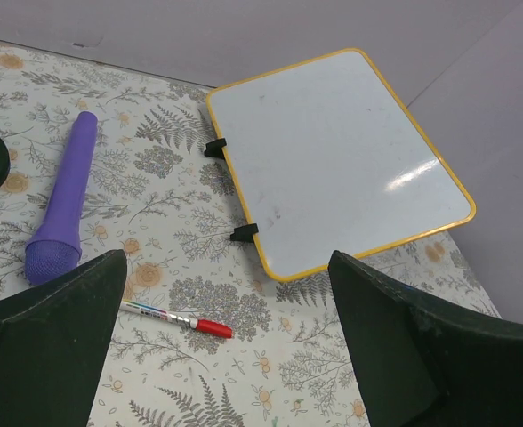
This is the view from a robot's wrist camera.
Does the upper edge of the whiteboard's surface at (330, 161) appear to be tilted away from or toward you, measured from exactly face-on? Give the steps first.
Normal (right, down, forward): x=-0.06, y=-0.45, z=-0.89
Result: Away from me.
